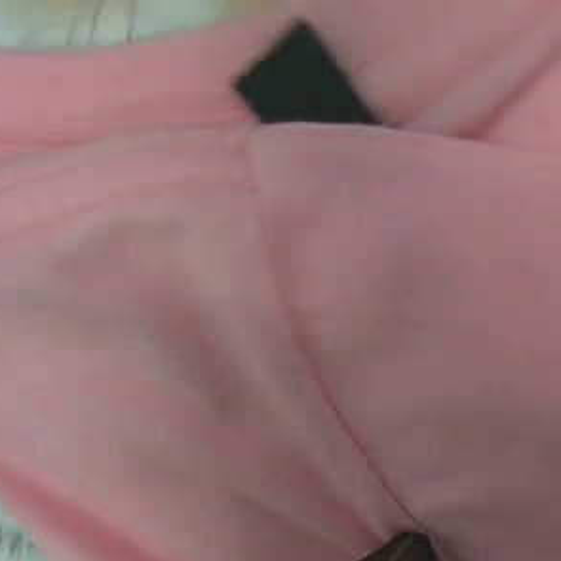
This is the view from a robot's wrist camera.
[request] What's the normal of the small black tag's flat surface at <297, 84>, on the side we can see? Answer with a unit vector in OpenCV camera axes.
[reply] x=-0.35, y=0.18, z=-0.92
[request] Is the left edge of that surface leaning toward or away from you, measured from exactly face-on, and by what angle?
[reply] away by 19°
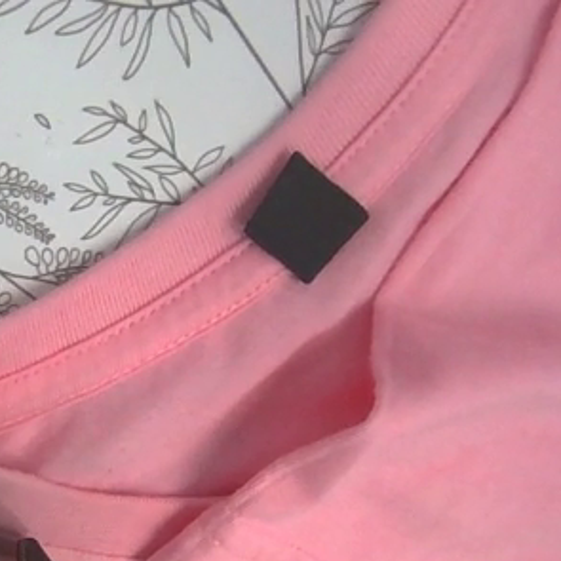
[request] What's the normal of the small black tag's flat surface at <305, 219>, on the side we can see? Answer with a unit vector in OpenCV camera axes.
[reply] x=0.47, y=0.25, z=-0.84
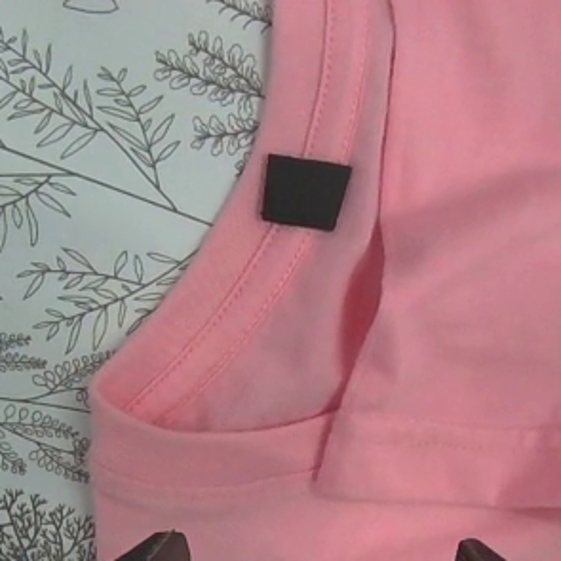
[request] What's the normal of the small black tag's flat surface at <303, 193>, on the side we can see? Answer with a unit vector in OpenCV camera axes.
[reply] x=0.13, y=0.02, z=-0.99
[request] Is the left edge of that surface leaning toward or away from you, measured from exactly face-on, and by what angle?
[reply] toward by 9°
